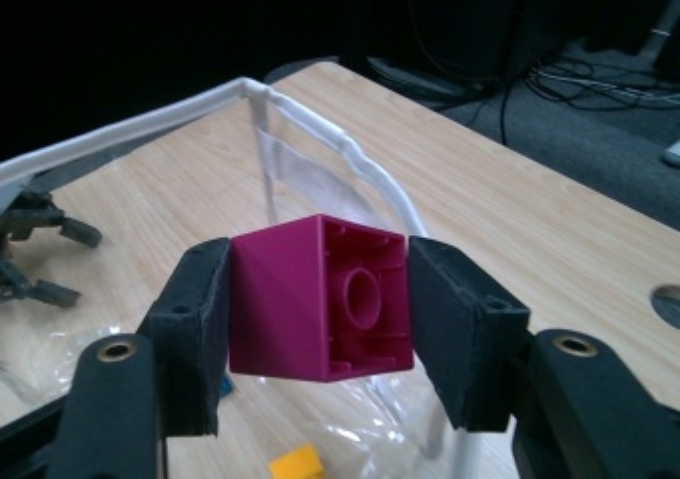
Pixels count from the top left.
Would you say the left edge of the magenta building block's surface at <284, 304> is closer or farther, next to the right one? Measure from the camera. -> Farther.
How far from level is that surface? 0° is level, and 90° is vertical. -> 46 degrees.
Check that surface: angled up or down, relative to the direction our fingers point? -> Up.
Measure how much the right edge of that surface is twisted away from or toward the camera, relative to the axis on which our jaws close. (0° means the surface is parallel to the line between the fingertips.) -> Toward by 38 degrees.
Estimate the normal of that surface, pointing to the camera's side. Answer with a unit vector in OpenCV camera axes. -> [-0.51, -0.07, -0.86]
